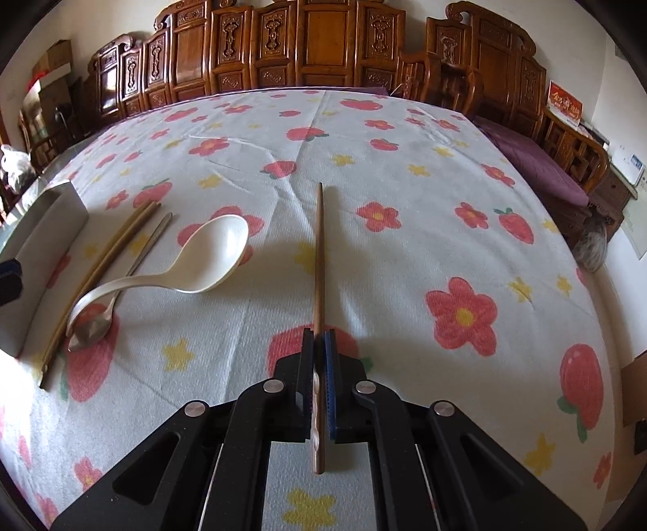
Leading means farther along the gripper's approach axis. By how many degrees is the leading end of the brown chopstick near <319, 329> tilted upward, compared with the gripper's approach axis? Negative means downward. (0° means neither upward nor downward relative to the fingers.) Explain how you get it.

Ends: upper <319, 183>; lower <319, 474>
Axis, lower to upper (right, down, forward): [-0.01, -0.75, 0.66]
Fingers: [-0.02, -0.22, 0.98]
Result: 36

